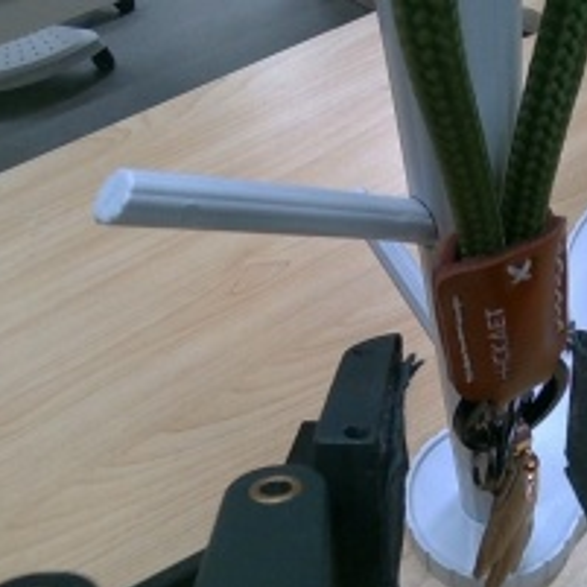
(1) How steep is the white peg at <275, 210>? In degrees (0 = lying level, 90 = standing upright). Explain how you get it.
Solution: Ends: right <437, 223>; left <94, 196>
Axis, left to right (right, down, forward): x=0.78, y=-0.04, z=0.63
Up: x=-0.24, y=-0.68, z=-0.69
Result: 36 deg
